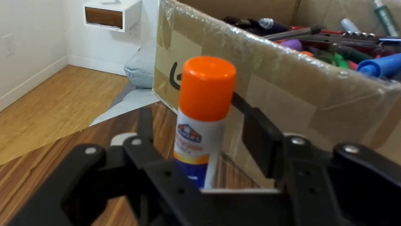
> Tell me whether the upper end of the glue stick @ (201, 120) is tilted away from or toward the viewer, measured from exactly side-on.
toward the viewer
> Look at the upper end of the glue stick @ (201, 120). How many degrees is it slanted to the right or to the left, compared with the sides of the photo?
to the right by 7°
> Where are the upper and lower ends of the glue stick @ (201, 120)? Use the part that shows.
(209, 56) and (193, 186)
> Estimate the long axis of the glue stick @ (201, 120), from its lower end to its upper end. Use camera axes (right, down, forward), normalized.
[0.10, -0.84, -0.54]
